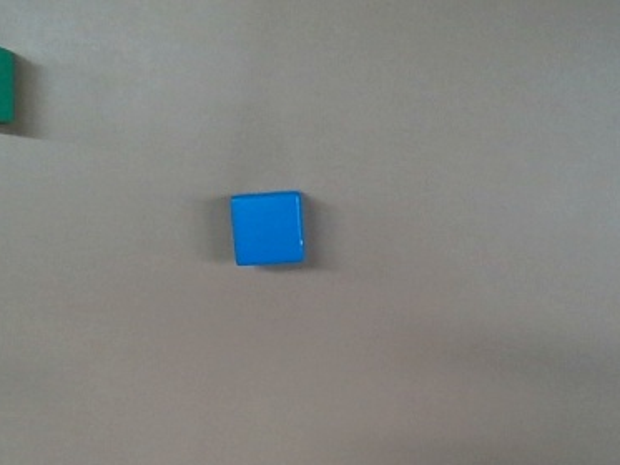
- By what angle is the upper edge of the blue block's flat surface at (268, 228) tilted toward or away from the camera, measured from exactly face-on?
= 4° toward.
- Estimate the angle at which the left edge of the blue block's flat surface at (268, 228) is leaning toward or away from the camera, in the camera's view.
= 5° away.
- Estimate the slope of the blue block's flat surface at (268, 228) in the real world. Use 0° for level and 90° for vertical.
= 2°.
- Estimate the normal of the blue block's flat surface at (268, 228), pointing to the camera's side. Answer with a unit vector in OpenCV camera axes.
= (-0.02, 0.08, -1.00)
